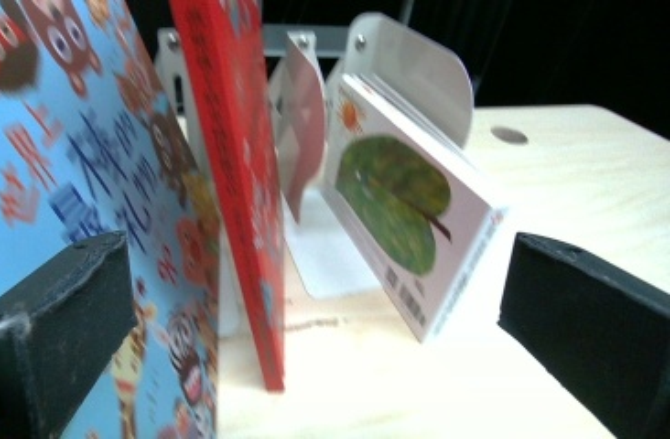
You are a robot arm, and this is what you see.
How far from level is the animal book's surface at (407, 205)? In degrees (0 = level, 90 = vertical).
89 degrees

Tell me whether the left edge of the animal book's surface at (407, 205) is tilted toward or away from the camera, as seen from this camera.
away

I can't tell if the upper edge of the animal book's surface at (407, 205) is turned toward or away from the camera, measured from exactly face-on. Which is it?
toward

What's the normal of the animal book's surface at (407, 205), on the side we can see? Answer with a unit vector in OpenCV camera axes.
(-0.89, 0.18, -0.41)

